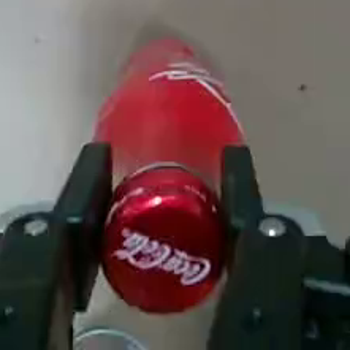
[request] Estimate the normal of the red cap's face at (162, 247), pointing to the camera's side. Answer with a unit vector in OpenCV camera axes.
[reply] (-0.01, 0.24, -0.97)
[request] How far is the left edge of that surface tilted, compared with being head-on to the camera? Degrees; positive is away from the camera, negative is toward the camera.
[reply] 2
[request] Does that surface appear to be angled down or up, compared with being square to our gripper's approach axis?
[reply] up
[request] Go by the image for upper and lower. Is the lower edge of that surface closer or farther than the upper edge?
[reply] farther
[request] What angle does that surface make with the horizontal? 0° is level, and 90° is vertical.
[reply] 6 deg
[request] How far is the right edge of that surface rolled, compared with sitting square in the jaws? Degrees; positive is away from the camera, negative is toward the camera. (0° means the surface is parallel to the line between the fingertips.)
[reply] 3
